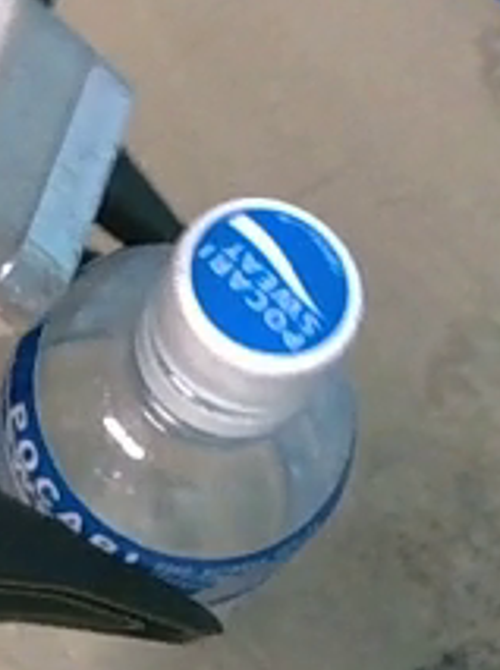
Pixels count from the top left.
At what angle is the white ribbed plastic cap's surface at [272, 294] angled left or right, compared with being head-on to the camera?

20° right

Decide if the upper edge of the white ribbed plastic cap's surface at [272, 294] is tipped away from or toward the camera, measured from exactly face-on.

Away

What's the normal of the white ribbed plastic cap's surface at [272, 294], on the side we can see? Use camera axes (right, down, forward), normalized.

x=0.31, y=-0.32, z=-0.90

